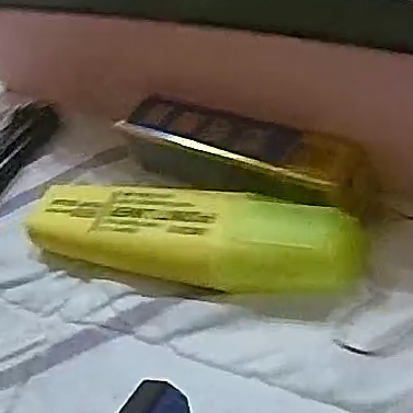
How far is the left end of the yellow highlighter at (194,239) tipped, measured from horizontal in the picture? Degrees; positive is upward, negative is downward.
8
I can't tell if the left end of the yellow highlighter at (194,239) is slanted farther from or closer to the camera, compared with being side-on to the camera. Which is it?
farther from the camera
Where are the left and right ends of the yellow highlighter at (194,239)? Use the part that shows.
(26,215) and (363,260)
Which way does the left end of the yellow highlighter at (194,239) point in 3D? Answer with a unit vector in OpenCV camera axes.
(-0.83, -0.09, 0.55)
